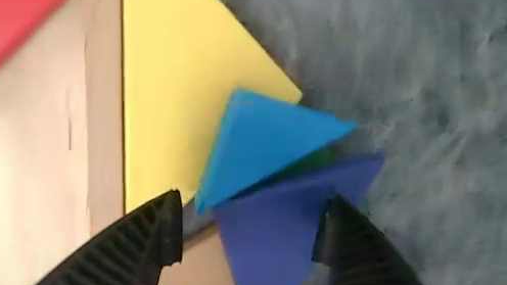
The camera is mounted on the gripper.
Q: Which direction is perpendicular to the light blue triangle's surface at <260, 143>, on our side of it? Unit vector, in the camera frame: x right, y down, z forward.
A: x=0.10, y=0.33, z=-0.94
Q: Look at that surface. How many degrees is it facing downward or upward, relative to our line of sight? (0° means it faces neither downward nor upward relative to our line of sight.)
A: 20° down.
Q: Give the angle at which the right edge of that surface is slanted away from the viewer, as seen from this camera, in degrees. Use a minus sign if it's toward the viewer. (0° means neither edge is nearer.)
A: 7
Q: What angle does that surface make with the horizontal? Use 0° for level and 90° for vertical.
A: 4°.
